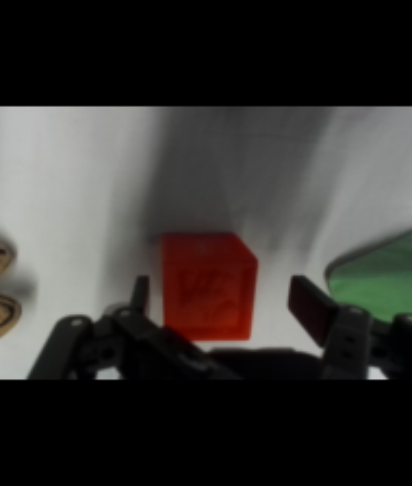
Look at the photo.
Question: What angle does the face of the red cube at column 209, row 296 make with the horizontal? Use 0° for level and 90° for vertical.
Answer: 2°

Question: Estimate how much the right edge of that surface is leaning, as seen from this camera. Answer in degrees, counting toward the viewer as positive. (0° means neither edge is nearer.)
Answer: -8

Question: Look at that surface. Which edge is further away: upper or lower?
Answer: Lower

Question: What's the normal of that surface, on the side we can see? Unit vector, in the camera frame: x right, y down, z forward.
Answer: x=0.11, y=0.33, z=-0.94

